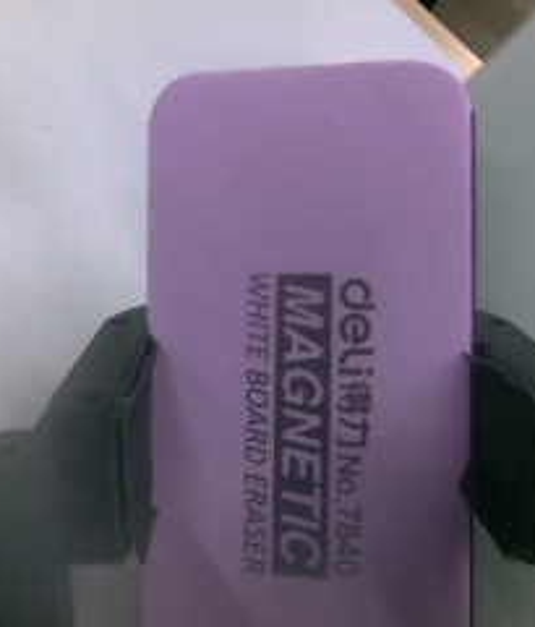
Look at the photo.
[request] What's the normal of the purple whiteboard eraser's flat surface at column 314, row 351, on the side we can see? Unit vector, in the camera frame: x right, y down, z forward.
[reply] (-0.09, -0.04, -1.00)
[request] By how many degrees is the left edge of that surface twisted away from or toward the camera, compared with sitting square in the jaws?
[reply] 7 degrees away from the camera
